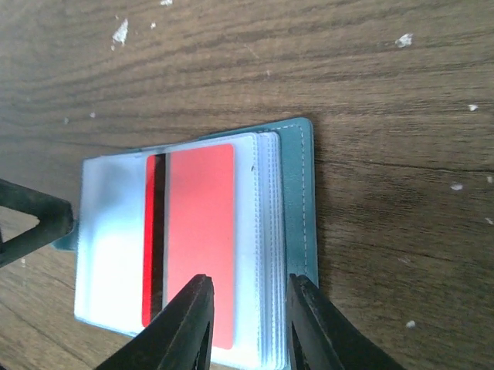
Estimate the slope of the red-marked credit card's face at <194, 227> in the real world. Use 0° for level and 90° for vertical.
1°.
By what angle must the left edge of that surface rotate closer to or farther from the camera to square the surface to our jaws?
Turn it 30° closer to the camera.
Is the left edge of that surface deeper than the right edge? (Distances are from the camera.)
Yes.
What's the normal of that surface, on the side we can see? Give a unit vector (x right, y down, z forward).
(-0.51, -0.09, -0.86)
